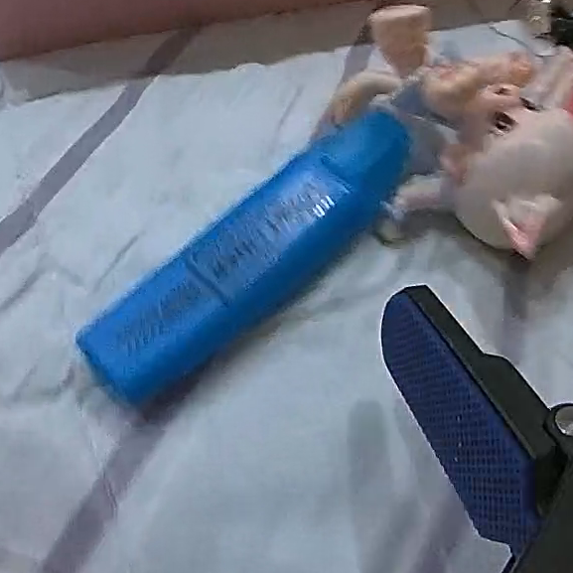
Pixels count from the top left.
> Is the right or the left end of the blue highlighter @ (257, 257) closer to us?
left
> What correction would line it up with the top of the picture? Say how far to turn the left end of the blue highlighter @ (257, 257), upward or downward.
turn it up by 39°
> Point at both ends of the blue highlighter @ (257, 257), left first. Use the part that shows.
(99, 378) and (405, 126)
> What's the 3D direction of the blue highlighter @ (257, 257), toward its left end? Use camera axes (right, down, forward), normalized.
(-0.68, 0.60, -0.42)
